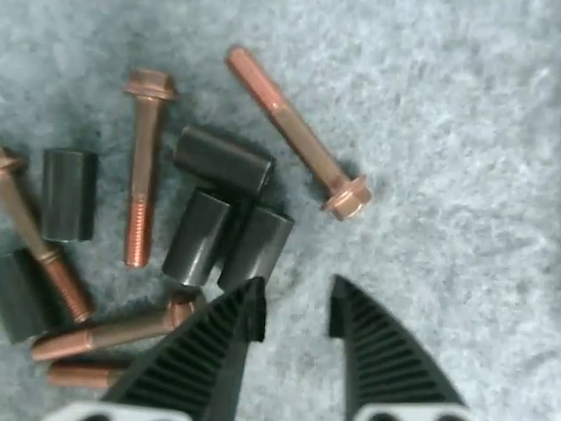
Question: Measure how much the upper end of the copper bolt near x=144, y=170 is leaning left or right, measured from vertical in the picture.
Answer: Right by 5 degrees

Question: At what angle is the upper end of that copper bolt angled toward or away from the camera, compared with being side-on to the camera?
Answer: Toward by 3 degrees

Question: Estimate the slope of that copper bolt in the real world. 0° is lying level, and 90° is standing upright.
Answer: 2 degrees

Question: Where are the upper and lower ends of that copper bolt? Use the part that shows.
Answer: x=153, y=70 and x=135, y=267

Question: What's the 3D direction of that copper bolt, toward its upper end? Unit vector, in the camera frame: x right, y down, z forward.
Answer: (0.13, -0.99, -0.10)

